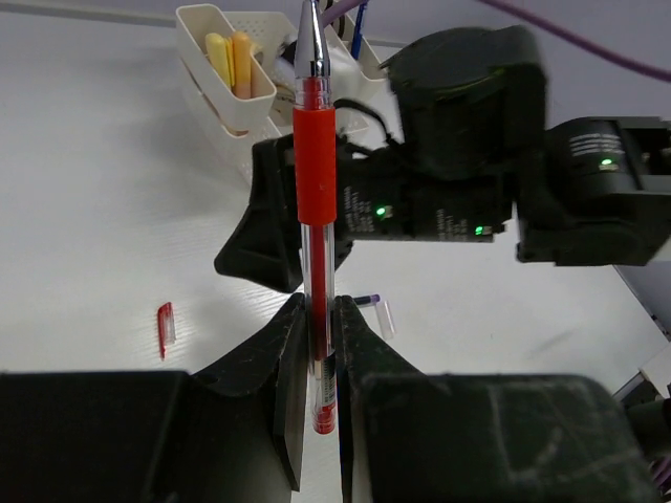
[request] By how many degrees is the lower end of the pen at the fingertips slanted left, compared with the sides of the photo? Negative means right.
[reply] -1
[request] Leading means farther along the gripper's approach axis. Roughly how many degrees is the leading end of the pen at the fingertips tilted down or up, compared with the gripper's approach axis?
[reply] Up by 69 deg.
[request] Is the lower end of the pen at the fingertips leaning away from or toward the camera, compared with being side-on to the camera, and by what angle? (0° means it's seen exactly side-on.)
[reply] Away by 33 deg.
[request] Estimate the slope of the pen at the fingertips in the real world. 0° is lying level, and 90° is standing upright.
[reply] 54 deg.
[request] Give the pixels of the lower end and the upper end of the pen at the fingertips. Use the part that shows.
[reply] (321,433) and (312,0)
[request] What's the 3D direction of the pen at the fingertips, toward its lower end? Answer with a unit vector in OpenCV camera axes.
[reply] (0.00, 0.87, 0.48)
